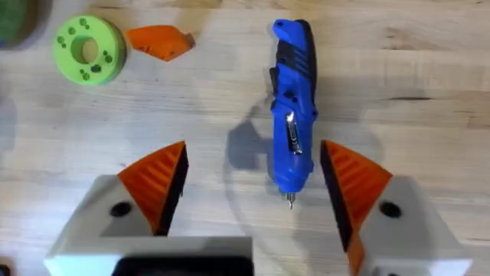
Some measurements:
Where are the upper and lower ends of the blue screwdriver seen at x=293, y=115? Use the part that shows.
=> x=296, y=18 and x=290, y=208
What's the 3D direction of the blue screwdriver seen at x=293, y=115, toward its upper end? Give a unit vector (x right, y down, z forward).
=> (0.03, -1.00, -0.06)
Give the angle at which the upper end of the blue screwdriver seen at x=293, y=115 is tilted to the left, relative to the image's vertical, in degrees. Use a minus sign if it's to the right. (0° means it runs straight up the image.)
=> -2
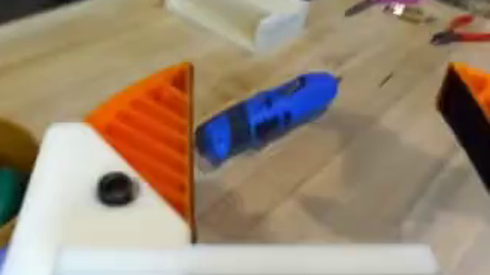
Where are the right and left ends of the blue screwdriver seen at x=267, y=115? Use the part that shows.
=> x=339, y=79 and x=197, y=151
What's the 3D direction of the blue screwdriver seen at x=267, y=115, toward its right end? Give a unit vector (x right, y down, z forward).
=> (0.72, -0.38, 0.58)
